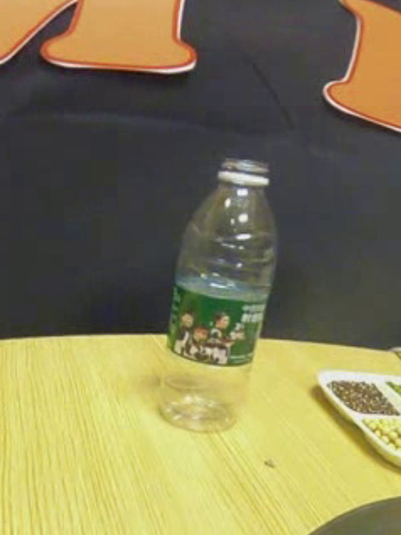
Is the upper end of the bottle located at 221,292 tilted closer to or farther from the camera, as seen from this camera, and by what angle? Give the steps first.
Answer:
Ends: upper 241,159; lower 199,429
Axis, lower to upper (right, down, forward): (0.12, -0.99, -0.10)
Result: Closer to the camera by 9 degrees
